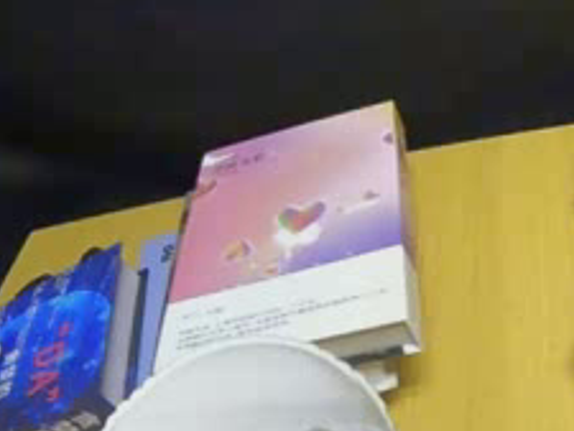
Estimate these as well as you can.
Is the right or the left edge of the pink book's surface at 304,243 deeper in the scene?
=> The left edge.
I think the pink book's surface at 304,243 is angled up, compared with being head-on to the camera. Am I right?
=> Yes.
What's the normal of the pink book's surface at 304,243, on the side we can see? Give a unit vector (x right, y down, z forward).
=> [-0.36, -0.74, -0.56]
